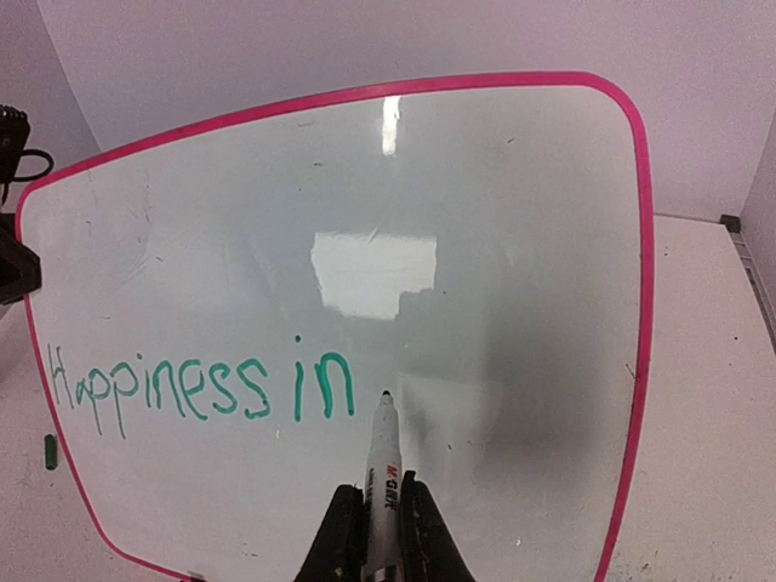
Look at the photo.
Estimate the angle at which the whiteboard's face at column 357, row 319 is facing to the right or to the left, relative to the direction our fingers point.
11 deg to the left

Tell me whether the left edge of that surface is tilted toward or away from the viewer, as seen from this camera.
away from the viewer

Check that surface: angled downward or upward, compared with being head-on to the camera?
downward

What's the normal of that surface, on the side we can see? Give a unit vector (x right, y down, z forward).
[-0.17, 0.16, -0.97]

